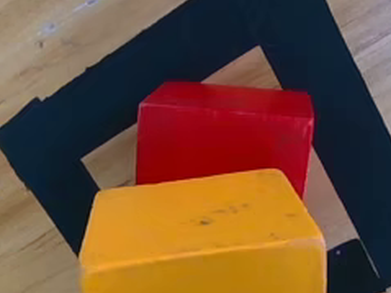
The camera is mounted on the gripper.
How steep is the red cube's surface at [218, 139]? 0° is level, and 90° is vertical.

3 deg.

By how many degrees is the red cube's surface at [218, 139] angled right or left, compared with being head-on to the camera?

Left by 8 deg.

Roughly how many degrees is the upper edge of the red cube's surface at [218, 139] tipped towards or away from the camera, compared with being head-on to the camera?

Towards the camera by 14 deg.

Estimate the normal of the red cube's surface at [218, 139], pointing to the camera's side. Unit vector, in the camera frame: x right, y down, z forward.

(-0.16, 0.25, -0.95)

